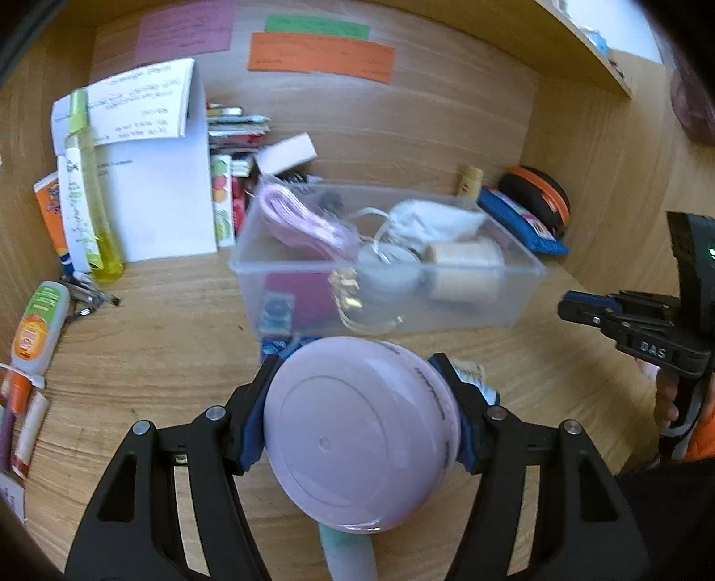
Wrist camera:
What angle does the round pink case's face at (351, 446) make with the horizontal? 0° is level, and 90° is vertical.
48°

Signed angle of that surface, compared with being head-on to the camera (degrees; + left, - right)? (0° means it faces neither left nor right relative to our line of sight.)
26

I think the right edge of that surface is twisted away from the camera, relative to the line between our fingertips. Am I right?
no

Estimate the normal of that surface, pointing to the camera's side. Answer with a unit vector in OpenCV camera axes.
(-0.41, -0.22, -0.89)

